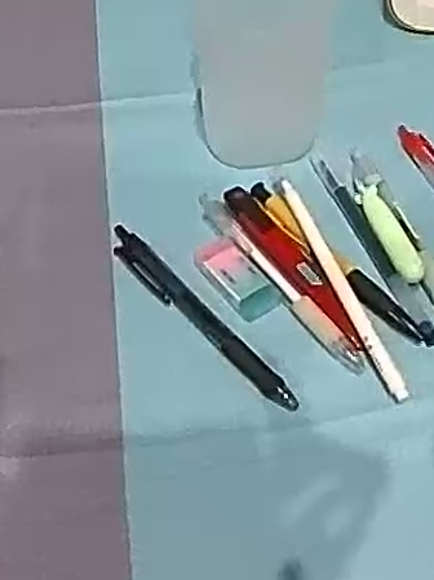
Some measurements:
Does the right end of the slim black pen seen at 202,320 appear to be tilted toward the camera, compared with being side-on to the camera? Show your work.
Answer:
Ends: right 297,406; left 111,230
Axis, left to right (right, down, forward): [0.64, 0.62, -0.46]
Result: yep
